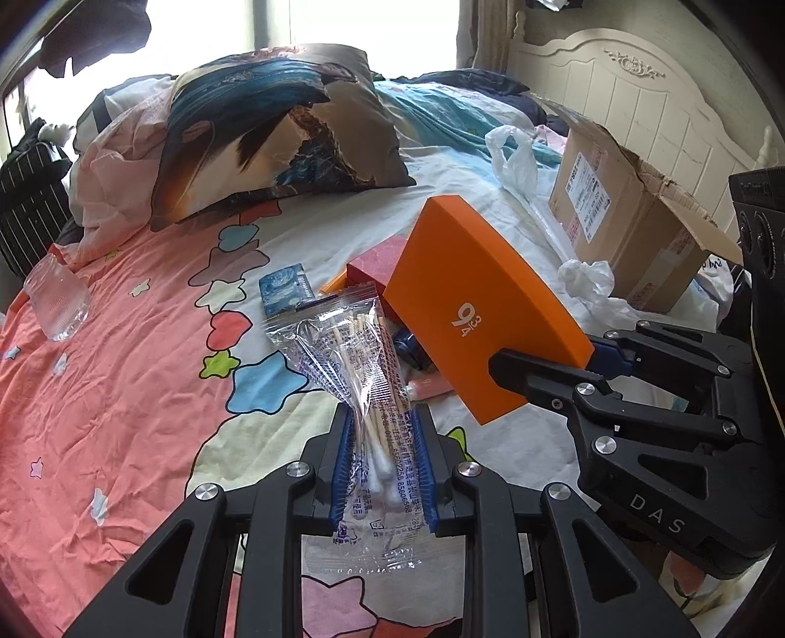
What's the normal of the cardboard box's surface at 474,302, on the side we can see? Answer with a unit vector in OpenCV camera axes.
(-0.70, 0.34, -0.63)
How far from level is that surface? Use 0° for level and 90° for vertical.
77°
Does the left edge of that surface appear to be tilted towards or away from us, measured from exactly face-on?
away
